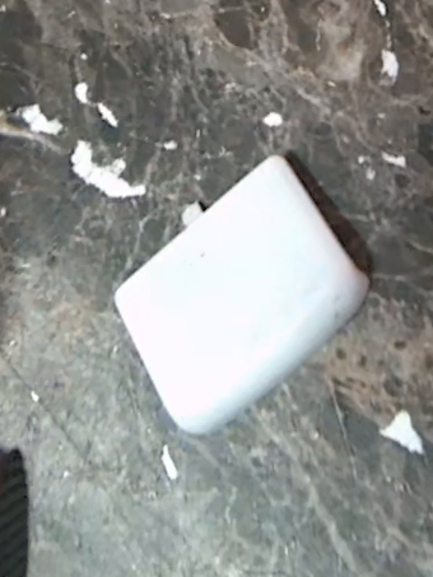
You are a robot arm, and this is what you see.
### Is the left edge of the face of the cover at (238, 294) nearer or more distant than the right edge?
More distant

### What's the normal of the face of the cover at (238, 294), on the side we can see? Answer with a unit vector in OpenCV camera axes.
x=-0.41, y=-0.06, z=-0.91

